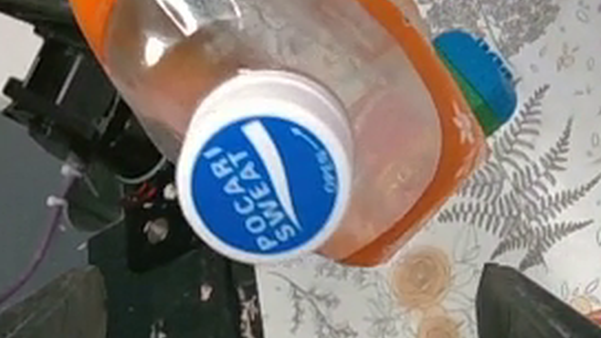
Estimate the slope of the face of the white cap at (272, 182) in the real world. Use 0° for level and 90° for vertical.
59 degrees
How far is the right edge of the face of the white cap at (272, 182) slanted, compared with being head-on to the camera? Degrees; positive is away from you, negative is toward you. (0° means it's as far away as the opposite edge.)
1
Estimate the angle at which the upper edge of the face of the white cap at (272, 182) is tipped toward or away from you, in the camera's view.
Toward by 20 degrees
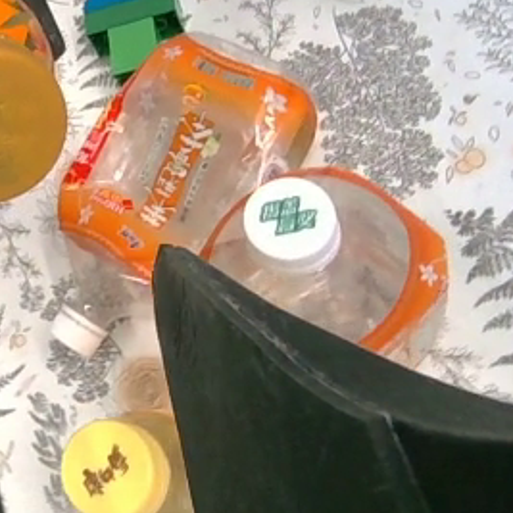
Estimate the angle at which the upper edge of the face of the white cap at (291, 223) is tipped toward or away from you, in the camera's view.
Away by 19 degrees
